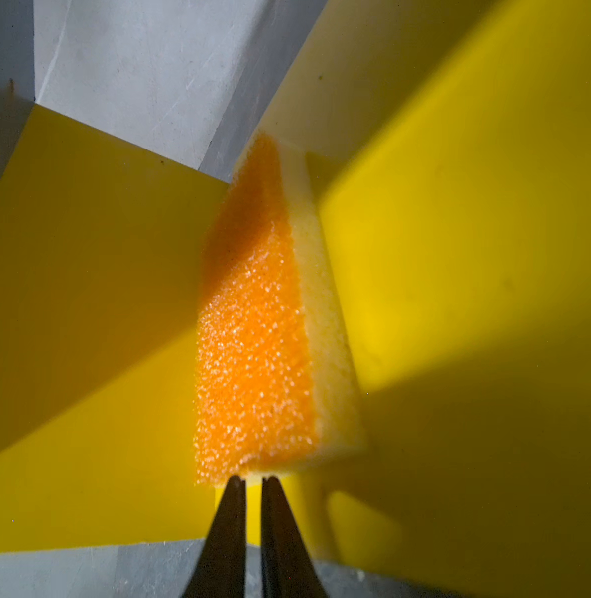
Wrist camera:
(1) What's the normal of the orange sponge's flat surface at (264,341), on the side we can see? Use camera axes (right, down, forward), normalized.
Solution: (-0.77, -0.23, -0.59)
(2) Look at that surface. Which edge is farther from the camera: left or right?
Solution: The left edge.
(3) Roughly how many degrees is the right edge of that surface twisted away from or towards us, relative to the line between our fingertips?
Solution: Towards us by 58°.
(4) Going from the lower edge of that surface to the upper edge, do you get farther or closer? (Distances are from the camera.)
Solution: Farther.
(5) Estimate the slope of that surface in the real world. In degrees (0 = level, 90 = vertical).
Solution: 4°.
